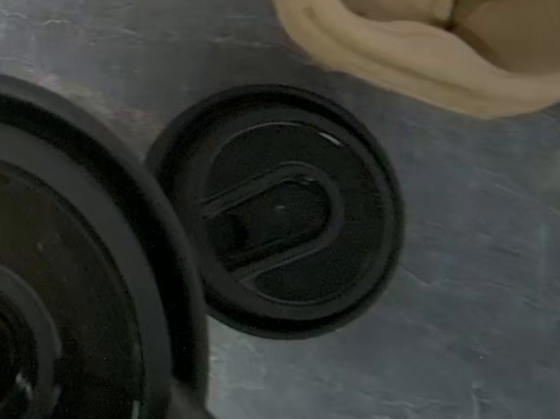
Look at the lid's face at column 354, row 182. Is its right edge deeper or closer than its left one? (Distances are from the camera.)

deeper

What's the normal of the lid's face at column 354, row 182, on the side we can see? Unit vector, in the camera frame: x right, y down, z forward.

[0.31, 0.03, -0.95]

